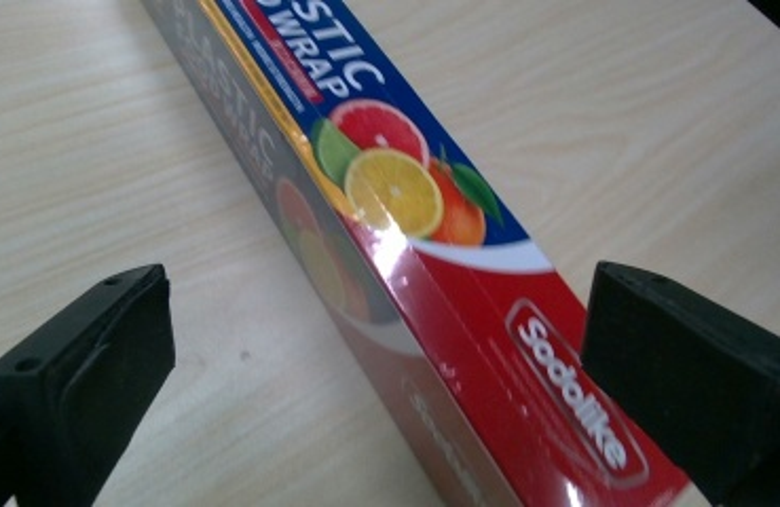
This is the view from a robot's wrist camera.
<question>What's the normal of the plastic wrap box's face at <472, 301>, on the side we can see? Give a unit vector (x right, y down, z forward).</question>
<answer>x=0.25, y=-0.45, z=-0.86</answer>
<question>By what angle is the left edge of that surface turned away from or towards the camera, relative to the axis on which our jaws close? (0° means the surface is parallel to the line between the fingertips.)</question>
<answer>8 deg towards the camera.</answer>
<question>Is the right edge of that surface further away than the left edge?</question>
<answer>Yes.</answer>
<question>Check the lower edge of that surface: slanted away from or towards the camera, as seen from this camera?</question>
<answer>Towards the camera.</answer>
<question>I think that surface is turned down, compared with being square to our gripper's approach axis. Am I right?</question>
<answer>No.</answer>
